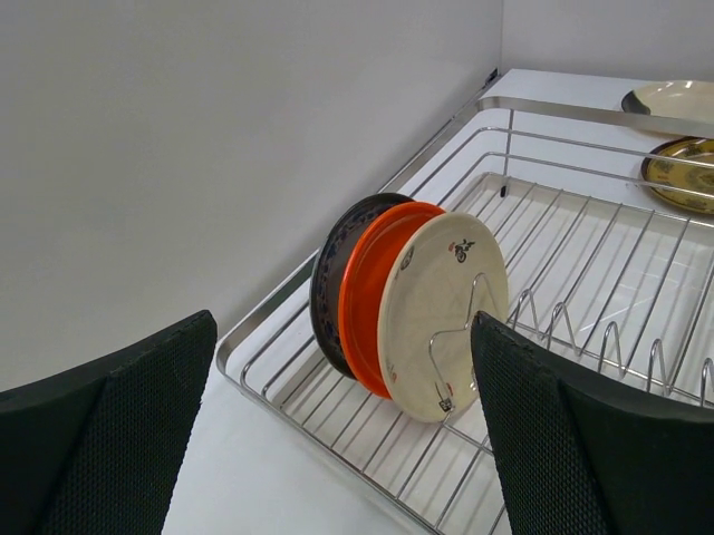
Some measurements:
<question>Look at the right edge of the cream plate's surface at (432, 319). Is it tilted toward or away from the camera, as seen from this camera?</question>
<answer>away</answer>
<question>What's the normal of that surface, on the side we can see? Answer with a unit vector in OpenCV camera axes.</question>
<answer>x=0.66, y=0.04, z=-0.75</answer>
